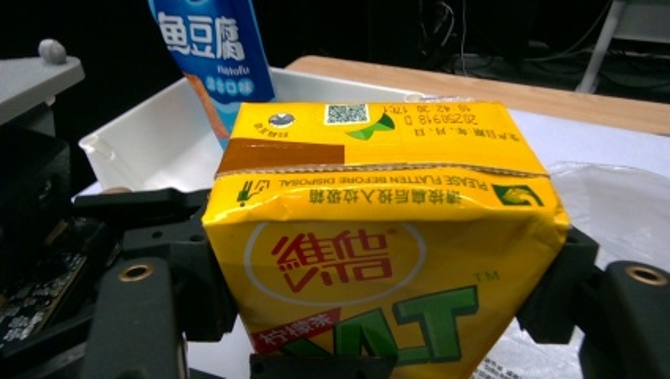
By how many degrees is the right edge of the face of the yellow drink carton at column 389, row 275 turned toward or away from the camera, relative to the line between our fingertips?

3° toward the camera

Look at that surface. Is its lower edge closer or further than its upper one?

further

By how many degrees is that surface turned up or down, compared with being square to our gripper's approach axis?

18° down

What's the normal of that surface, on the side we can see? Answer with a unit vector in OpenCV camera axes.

[-0.04, 0.59, -0.81]

